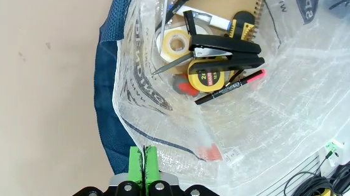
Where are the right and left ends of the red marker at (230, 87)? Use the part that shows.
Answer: (265, 71) and (196, 103)
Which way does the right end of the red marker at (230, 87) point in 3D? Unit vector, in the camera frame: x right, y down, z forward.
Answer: (0.88, -0.41, -0.24)
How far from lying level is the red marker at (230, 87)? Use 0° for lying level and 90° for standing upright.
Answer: 17 degrees
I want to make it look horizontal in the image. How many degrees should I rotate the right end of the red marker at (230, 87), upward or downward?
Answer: Turn it downward by 25 degrees
